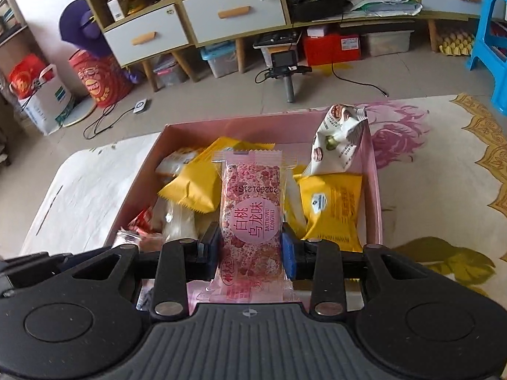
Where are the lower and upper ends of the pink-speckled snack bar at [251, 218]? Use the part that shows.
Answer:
[253, 286] and [249, 150]
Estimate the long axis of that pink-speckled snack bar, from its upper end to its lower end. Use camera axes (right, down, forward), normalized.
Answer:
(0.03, 0.93, -0.37)
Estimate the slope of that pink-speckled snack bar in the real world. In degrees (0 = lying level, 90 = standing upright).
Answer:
16 degrees.
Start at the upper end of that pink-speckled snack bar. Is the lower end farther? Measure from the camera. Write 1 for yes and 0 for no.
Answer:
0
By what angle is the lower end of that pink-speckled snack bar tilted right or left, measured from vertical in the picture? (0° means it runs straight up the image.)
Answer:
2 degrees right.
